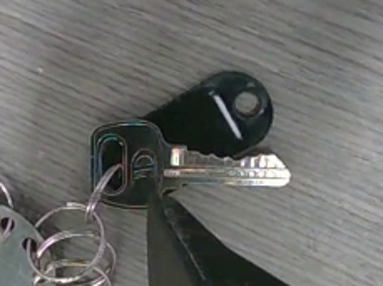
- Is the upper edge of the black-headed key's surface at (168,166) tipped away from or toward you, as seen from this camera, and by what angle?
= toward by 19 deg
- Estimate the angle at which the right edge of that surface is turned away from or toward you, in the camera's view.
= away by 2 deg
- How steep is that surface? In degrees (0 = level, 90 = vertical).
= 7 deg
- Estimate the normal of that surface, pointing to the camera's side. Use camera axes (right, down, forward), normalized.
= x=0.06, y=0.29, z=-0.96
